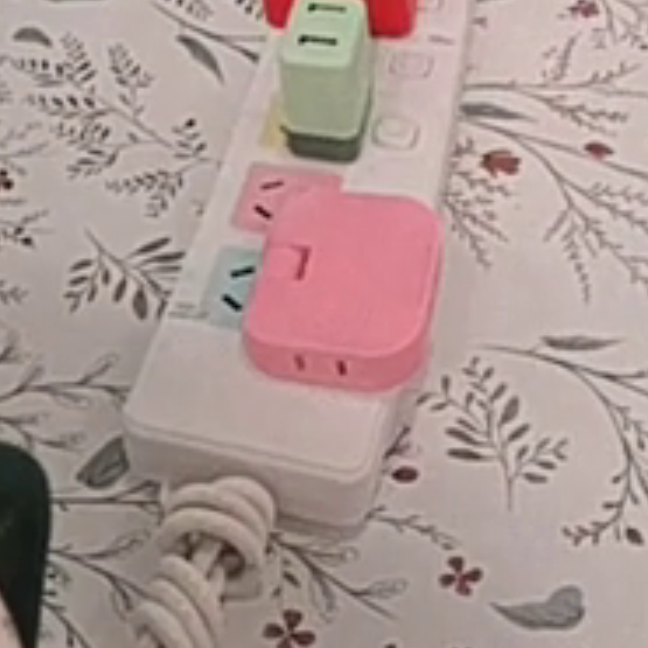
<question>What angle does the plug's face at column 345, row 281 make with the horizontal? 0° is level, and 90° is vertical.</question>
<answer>7°</answer>
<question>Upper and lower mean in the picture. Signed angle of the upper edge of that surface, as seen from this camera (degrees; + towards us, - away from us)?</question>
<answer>-42</answer>
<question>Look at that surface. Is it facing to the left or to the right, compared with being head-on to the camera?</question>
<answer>left</answer>
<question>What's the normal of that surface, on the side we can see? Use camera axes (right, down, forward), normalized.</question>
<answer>x=-0.13, y=-0.64, z=-0.75</answer>
